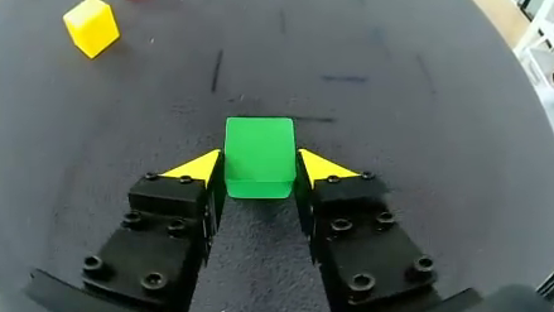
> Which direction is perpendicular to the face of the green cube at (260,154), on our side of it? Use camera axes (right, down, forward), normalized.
x=0.04, y=-0.34, z=-0.94
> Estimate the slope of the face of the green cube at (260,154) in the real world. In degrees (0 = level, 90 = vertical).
5°
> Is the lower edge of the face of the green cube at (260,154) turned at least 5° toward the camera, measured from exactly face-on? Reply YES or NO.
YES
